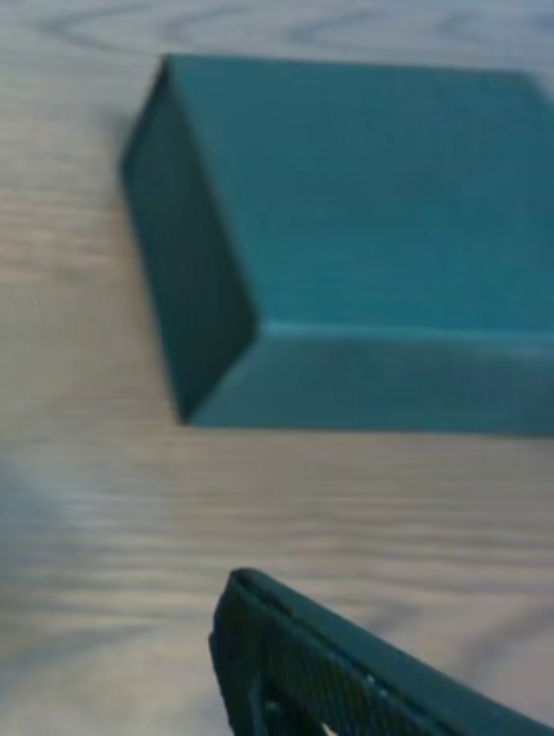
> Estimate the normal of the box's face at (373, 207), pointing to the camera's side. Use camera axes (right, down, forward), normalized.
[0.46, -0.53, -0.72]
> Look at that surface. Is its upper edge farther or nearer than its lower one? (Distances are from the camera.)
Farther
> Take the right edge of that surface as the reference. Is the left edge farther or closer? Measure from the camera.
Closer
